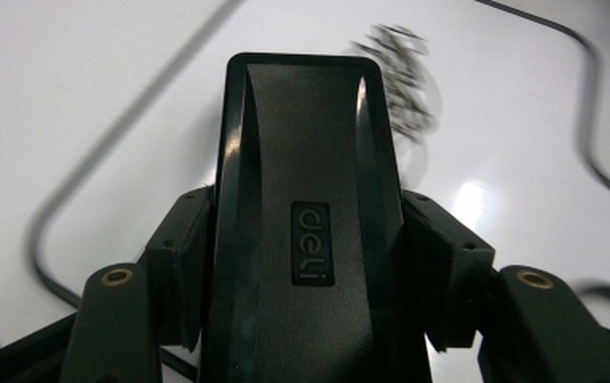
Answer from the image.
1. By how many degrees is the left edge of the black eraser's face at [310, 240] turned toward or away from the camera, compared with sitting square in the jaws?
toward by 3°
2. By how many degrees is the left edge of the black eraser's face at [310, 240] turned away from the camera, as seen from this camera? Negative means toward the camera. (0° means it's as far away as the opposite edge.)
-9
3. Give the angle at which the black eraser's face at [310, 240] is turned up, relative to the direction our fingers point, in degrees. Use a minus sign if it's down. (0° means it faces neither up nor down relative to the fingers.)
42
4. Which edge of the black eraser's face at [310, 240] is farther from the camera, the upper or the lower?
upper
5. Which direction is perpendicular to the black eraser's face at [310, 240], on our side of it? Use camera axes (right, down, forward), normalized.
[0.14, -0.41, -0.90]
